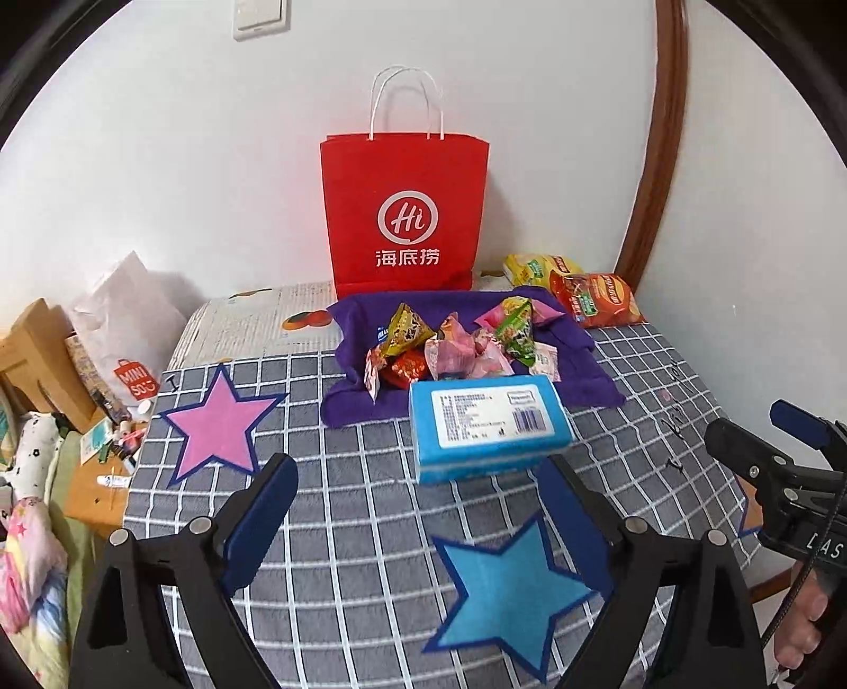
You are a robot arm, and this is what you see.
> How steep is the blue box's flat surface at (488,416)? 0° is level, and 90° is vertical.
4°
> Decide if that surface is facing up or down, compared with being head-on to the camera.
up
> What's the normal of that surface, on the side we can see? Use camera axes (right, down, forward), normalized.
[0.04, -0.72, -0.69]
